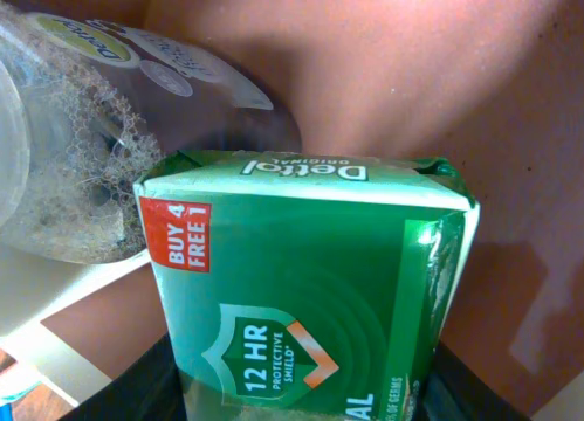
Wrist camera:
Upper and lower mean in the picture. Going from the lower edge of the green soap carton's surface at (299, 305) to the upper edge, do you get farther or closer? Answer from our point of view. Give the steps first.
Normal (right, down, forward): (-0.12, 0.35, -0.93)
Result: closer
